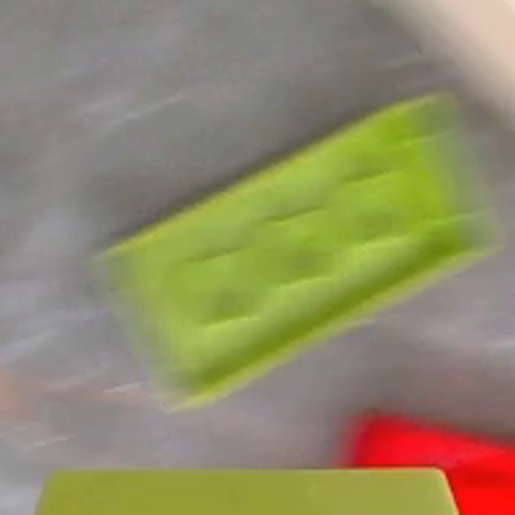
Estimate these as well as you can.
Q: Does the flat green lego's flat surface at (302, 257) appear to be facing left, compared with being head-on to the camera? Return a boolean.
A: false
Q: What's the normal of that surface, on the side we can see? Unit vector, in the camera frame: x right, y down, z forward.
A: (0.26, 0.06, -0.96)
